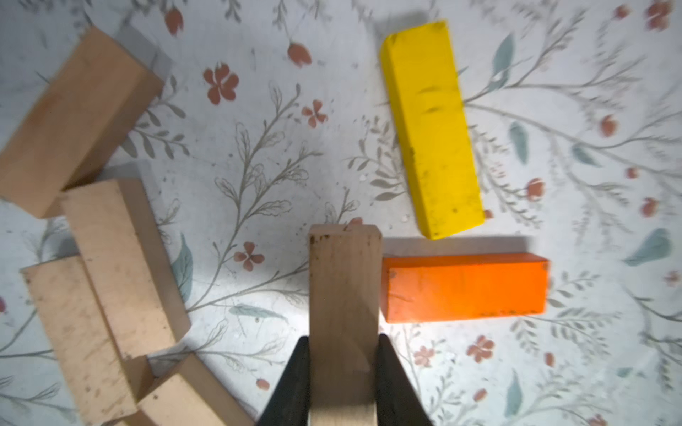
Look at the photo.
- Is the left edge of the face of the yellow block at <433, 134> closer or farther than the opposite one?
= Closer
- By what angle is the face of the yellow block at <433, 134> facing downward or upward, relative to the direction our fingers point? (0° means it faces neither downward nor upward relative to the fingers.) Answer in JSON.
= {"direction": "up", "degrees": 19}
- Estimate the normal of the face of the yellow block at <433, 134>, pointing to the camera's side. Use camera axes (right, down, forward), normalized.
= (0.12, 0.13, -0.98)
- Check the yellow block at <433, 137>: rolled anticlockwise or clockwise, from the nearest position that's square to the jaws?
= Anticlockwise
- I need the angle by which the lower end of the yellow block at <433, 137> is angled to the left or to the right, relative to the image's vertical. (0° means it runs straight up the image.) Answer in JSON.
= {"direction": "right", "degrees": 13}
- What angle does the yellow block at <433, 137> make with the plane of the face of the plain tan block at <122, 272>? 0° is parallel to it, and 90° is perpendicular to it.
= 0 deg
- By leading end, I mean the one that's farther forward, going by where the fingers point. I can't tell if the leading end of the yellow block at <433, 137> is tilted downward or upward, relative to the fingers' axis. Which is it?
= Up
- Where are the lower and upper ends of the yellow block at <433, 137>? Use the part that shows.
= <456, 235> and <407, 26>
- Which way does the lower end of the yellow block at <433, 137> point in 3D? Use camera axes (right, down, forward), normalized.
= (0.31, 0.94, 0.16)
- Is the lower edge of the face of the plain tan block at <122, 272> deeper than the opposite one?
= Yep
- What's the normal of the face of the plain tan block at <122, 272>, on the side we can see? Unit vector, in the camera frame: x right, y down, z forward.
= (0.11, 0.13, -0.99)
